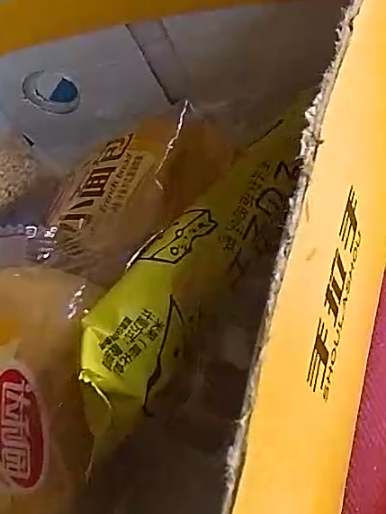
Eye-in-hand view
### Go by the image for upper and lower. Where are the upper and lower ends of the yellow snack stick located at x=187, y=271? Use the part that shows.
x=322, y=112 and x=69, y=443

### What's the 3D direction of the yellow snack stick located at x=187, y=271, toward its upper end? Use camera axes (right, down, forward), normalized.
(0.48, -0.63, 0.61)

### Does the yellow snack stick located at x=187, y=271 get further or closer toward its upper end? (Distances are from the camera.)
Further

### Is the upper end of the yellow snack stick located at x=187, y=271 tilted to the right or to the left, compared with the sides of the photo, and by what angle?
Right by 37°

